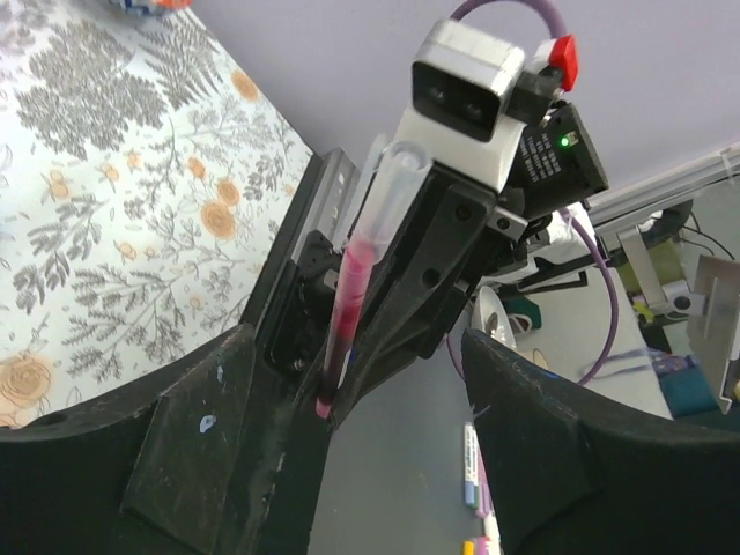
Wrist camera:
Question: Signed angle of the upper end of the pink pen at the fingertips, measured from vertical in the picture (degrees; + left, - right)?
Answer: -17

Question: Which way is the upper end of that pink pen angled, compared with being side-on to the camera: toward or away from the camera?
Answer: Toward

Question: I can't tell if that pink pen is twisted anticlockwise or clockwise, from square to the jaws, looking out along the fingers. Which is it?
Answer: Clockwise

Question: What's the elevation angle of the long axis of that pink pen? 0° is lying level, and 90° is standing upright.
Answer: 49 degrees

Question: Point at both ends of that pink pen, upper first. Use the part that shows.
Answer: x=402, y=139 and x=318, y=415

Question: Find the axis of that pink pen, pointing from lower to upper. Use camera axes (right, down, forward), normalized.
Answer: (0.21, -0.63, -0.75)

